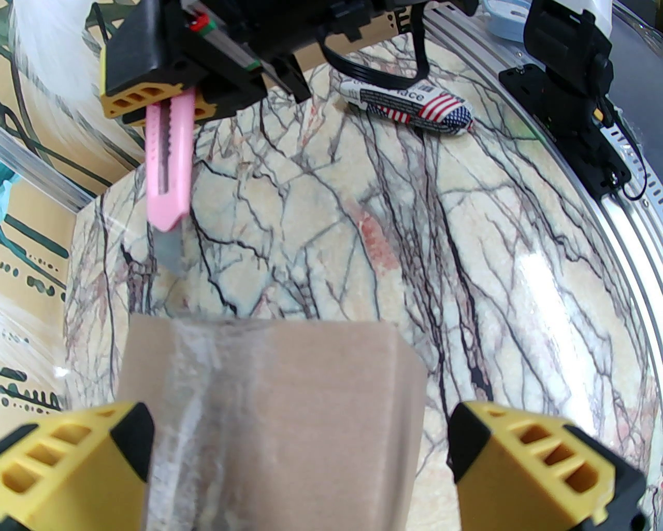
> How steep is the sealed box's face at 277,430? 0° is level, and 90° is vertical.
2 deg
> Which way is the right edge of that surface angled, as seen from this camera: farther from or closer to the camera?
closer
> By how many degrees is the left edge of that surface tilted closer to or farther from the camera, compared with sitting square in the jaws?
farther by 22 deg
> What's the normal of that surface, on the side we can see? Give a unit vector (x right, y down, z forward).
(-0.26, -0.38, -0.89)
